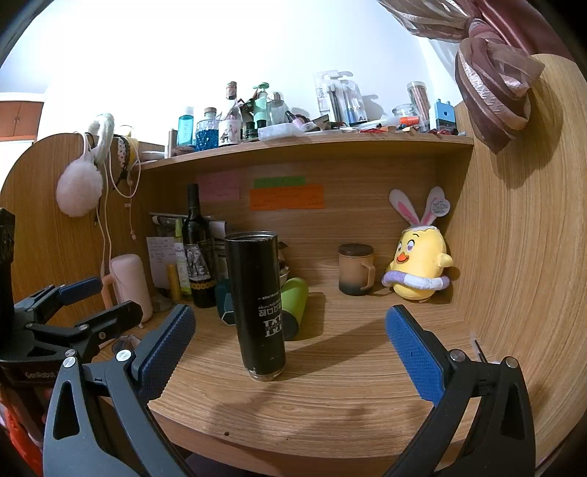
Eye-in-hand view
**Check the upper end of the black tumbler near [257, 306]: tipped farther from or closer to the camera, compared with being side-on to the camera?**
closer

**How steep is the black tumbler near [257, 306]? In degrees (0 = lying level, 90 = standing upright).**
89 deg

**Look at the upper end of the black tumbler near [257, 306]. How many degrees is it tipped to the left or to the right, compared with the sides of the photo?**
6 deg left

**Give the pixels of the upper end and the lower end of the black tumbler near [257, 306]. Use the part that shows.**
[250, 231] and [267, 380]

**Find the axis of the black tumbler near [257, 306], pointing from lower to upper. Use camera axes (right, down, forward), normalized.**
(-0.04, -0.98, -0.18)

